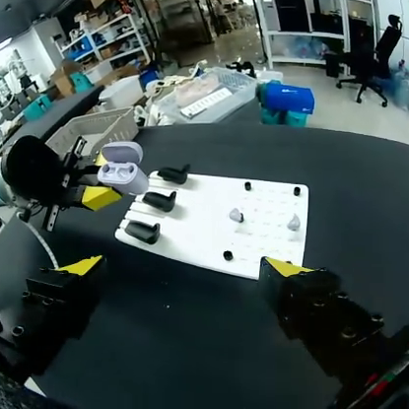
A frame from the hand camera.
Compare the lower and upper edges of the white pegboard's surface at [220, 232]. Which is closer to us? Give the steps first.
Normal (right, down, forward): x=-0.22, y=-0.57, z=-0.79
Result: The lower edge
